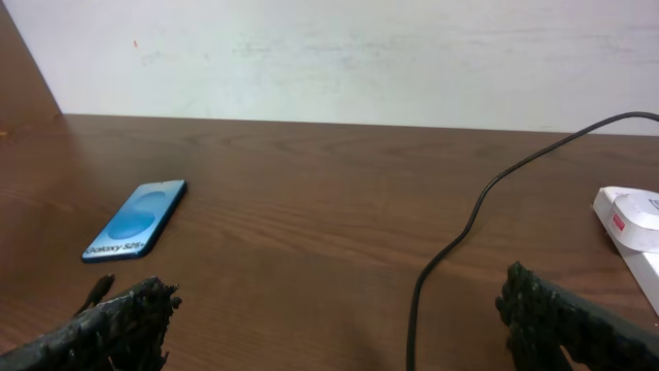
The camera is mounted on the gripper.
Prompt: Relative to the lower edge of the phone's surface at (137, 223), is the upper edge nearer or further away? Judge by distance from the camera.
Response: further away

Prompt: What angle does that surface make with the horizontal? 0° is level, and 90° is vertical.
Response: 1 deg

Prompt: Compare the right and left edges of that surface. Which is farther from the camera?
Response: left

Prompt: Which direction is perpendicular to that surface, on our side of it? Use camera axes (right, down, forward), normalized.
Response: [-0.10, -0.84, -0.54]

